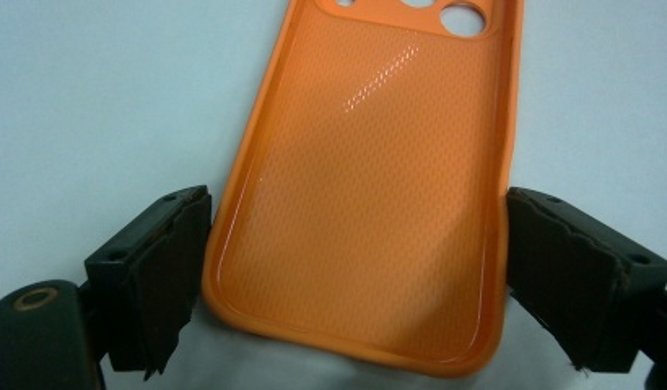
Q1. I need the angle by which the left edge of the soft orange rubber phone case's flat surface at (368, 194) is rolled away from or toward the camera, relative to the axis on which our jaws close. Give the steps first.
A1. Normal (right, down, forward): (0.00, -0.29, -0.96)
Line between the fingertips: (1.00, 0.00, 0.03)
Result: Away from the camera by 2°.

